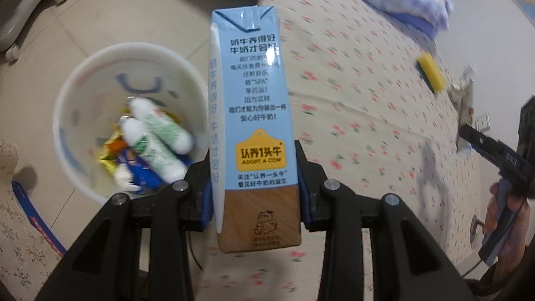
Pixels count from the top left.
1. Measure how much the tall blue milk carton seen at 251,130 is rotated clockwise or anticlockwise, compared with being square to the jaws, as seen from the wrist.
3° anticlockwise.
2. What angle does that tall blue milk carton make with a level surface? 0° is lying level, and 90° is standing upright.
12°.
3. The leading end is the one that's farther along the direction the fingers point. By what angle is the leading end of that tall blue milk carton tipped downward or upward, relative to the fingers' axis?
60° upward.
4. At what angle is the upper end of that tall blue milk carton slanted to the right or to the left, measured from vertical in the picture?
2° to the left.
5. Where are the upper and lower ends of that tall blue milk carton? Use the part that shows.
246,6 and 257,252
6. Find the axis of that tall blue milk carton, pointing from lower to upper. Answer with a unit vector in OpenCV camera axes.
x=-0.05, y=-1.00, z=-0.02
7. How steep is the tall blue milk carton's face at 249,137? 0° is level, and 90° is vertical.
19°.
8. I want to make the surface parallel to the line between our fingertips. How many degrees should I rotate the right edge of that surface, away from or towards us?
0°.
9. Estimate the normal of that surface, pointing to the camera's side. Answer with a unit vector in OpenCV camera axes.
x=0.07, y=0.01, z=-1.00
